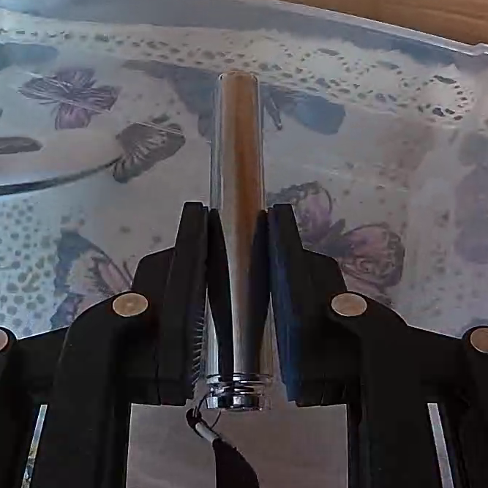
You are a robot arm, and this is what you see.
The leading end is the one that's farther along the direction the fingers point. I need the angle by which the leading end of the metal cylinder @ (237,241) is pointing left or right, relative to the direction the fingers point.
0°

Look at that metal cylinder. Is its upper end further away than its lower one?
yes

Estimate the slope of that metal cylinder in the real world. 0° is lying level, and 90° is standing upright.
5°

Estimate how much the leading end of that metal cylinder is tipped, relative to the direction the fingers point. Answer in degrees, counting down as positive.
-36

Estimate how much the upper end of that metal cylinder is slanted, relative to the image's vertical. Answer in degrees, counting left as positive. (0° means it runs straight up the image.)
0

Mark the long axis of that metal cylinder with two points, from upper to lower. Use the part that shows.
(237,71) and (236,410)

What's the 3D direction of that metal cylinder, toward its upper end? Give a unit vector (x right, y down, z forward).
(-0.01, -0.92, 0.38)

